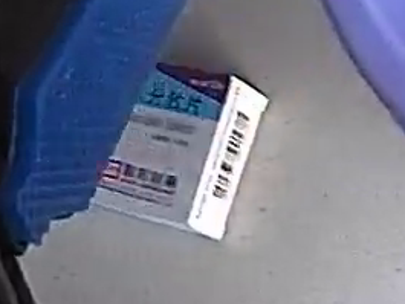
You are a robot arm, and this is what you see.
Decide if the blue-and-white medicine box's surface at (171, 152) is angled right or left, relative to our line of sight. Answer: left
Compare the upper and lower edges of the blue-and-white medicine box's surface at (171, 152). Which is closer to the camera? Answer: lower
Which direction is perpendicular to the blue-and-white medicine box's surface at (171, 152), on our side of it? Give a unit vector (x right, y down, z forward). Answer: [-0.47, -0.33, -0.82]
